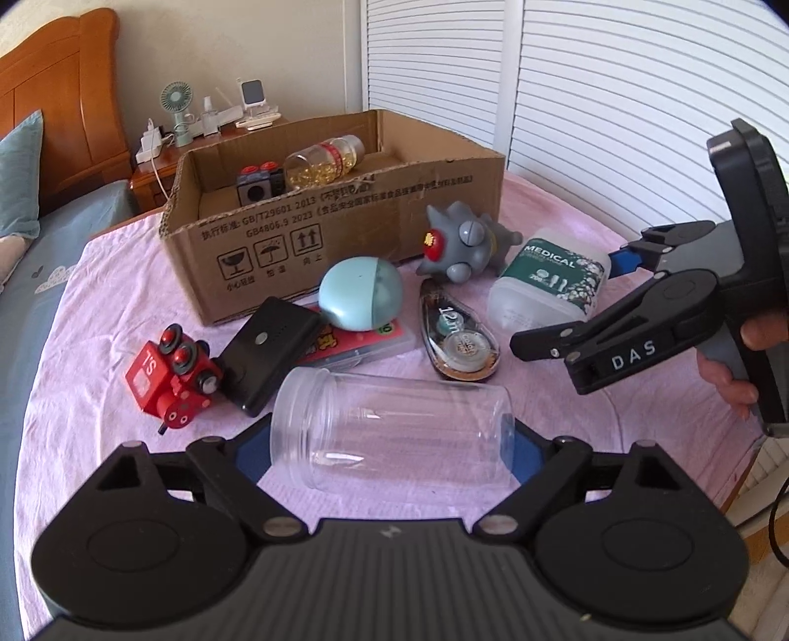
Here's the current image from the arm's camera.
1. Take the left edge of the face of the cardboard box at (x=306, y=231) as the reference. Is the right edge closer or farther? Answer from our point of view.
Farther.
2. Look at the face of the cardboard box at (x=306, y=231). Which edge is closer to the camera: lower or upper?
Upper.
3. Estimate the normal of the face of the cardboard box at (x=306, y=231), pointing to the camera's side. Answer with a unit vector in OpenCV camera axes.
(0.46, 0.61, -0.65)
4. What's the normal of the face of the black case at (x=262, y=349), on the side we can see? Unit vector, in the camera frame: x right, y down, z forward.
(-0.25, -0.63, -0.73)
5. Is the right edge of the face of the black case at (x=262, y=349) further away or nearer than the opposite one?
Nearer.
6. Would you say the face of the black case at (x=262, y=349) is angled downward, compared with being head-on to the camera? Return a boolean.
False
